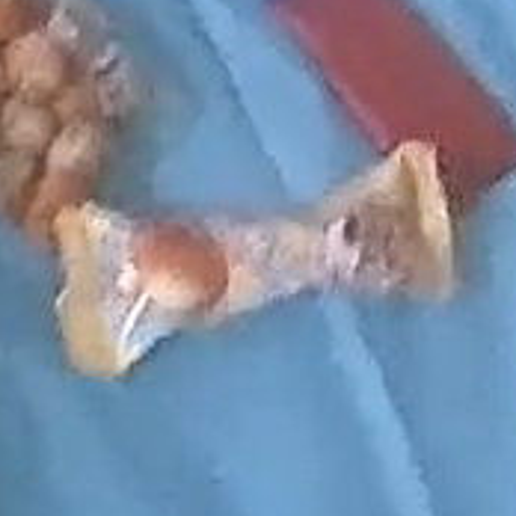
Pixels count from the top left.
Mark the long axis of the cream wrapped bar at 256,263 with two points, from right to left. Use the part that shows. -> 459,219 and 53,307
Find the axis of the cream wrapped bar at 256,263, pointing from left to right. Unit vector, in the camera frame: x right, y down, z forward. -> (0.78, -0.17, 0.61)
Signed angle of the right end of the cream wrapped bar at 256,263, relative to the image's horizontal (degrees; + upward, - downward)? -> 12
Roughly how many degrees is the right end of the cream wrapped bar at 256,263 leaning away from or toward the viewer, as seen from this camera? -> 38 degrees away from the viewer
